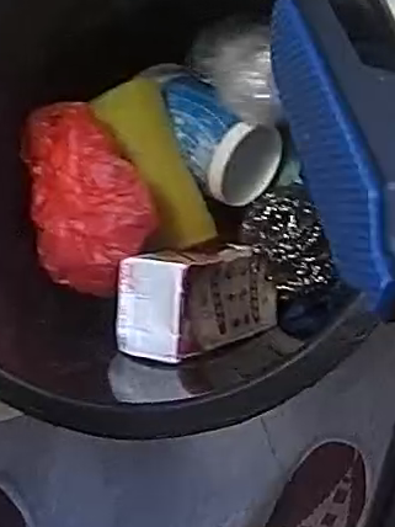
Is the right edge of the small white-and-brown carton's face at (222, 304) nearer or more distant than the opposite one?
more distant

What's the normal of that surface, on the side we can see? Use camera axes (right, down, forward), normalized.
(0.82, 0.02, -0.57)

